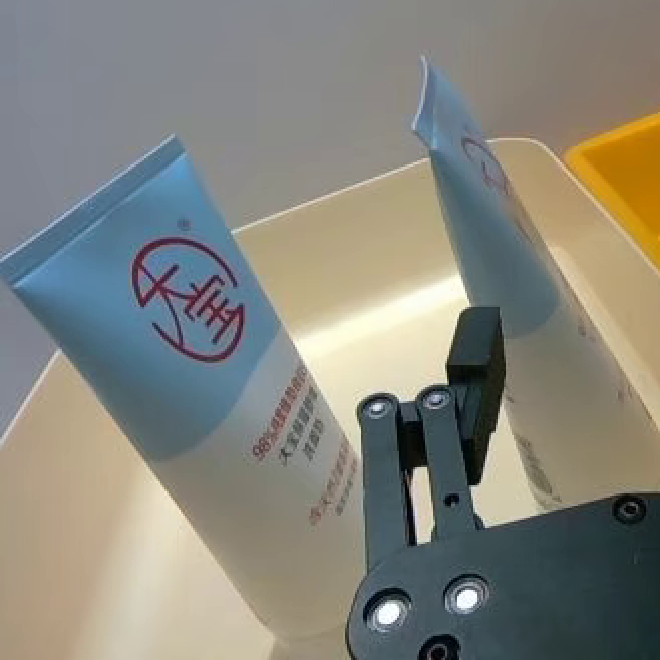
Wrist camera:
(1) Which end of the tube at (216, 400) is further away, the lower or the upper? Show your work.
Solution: Ends: upper (78, 175); lower (352, 618)
Axis, lower to upper (right, down, forward): x=-0.46, y=-0.84, z=-0.30
Result: lower
